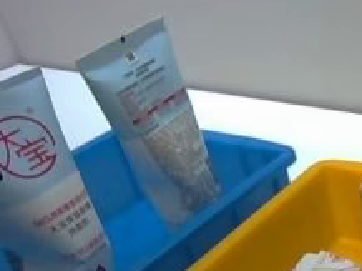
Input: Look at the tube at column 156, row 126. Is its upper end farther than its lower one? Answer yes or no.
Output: no
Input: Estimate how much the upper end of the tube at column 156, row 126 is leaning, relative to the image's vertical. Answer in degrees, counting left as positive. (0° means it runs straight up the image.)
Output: 22
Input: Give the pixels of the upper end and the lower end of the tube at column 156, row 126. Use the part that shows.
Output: column 115, row 26 and column 194, row 220
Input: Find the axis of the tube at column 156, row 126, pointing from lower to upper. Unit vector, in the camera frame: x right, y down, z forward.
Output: [-0.30, -0.91, -0.30]
